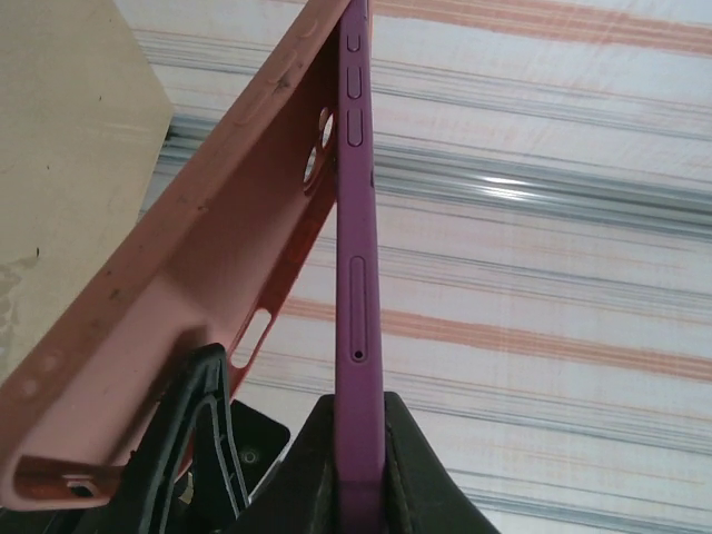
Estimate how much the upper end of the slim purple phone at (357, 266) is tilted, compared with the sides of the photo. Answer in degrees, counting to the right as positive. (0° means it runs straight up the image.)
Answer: -1
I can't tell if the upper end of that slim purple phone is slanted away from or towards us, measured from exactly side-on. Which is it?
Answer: away
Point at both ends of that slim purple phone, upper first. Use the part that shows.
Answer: (352, 0) and (361, 533)
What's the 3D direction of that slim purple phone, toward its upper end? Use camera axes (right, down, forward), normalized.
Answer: (-0.01, -0.91, 0.42)
